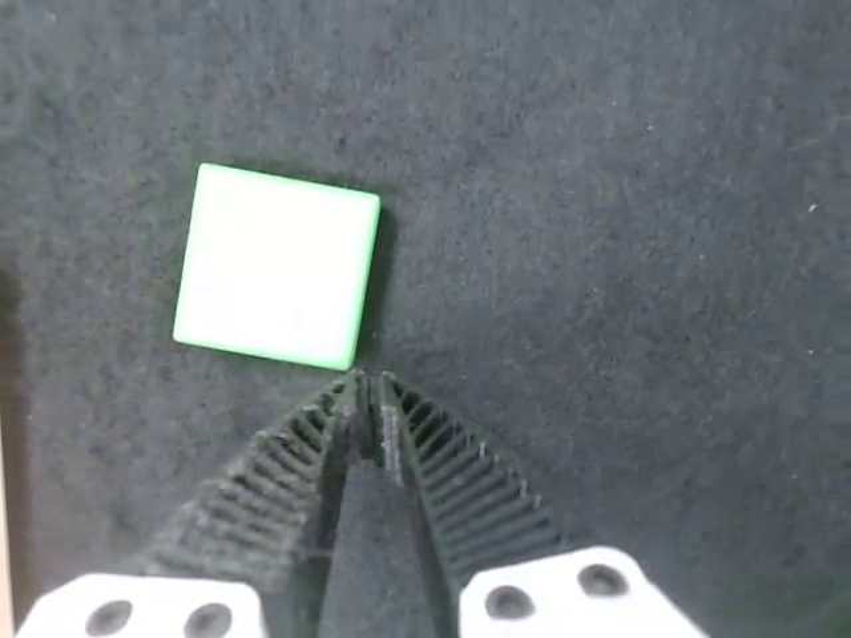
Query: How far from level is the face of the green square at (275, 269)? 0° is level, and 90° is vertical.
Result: 2°
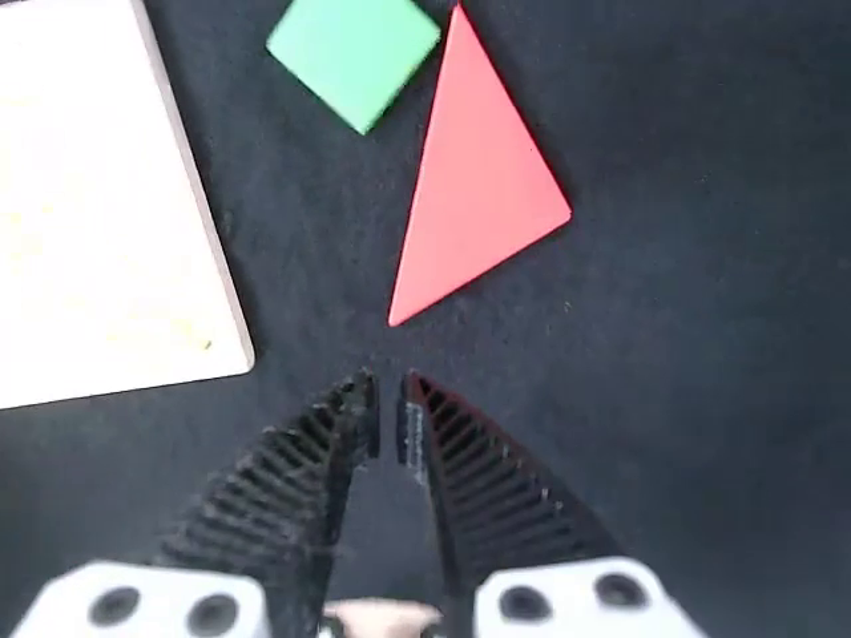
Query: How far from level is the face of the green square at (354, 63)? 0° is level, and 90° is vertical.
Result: 2°
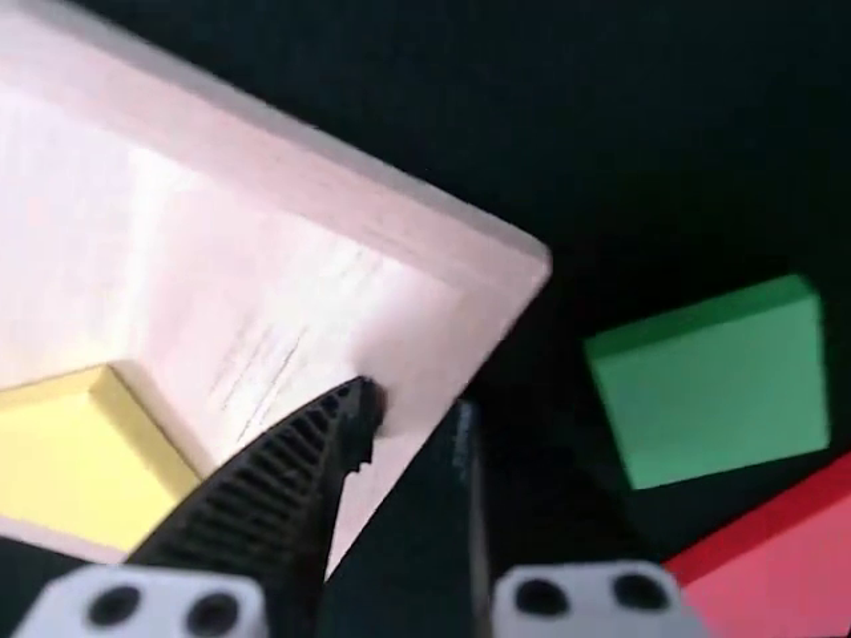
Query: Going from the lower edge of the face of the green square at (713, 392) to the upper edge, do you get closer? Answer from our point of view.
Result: yes
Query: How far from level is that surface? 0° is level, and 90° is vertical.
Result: 3°
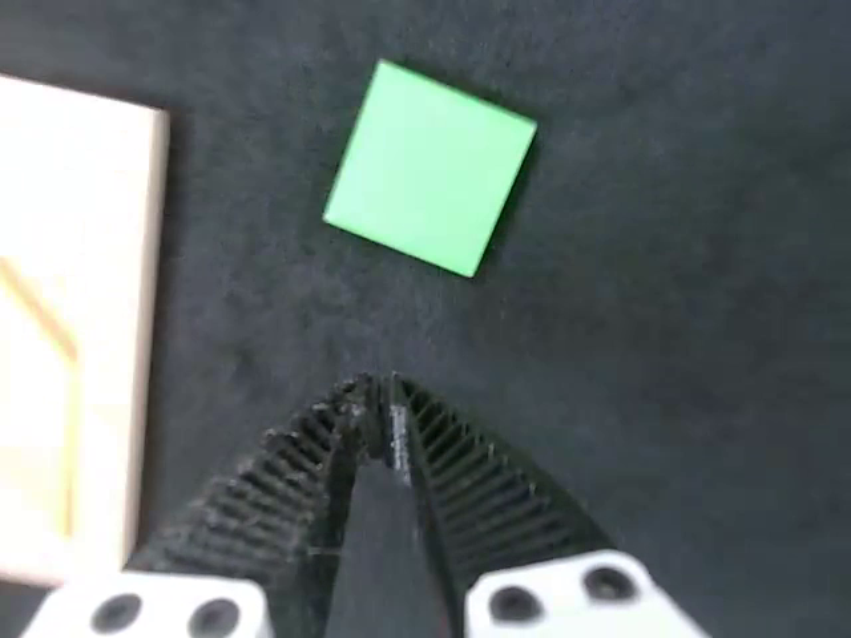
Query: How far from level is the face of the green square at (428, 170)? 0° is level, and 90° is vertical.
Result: 3°
